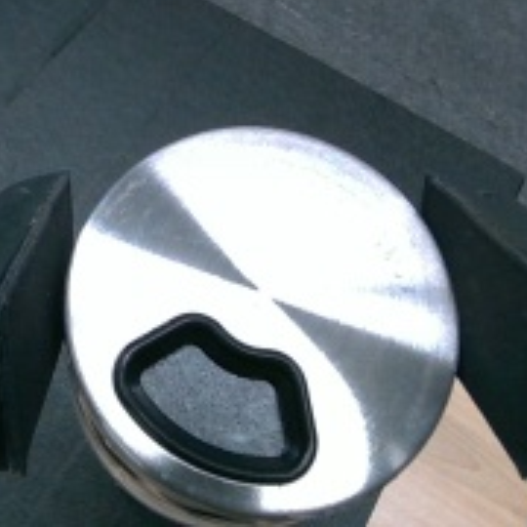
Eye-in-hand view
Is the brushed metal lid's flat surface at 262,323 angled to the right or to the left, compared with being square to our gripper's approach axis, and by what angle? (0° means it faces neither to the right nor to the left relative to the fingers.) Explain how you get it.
Normal (right, down, forward): [0.16, -0.27, -0.95]
Fingers: [-0.11, -0.43, 0.89]
Result: 4 deg to the right
